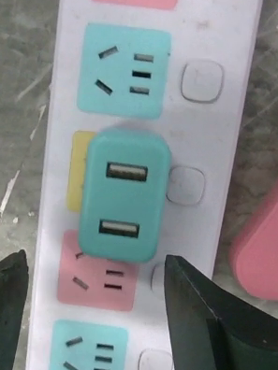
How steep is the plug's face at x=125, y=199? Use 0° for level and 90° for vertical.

0 degrees

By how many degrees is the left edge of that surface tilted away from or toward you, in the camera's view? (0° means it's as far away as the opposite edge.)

away from me by 2 degrees

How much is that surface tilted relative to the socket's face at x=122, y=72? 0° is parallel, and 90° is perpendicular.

0 degrees

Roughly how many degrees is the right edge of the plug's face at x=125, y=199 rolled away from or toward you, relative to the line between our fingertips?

toward me by 3 degrees

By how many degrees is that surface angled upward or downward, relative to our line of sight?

downward by 9 degrees

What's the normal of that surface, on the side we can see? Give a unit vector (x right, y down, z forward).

x=0.00, y=0.13, z=-0.99

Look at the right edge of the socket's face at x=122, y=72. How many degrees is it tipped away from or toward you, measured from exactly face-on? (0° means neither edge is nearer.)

toward me by 2 degrees

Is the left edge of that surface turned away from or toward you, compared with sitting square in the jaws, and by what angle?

away from me by 3 degrees

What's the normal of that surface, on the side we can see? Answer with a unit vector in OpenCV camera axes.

x=0.00, y=0.13, z=-0.99

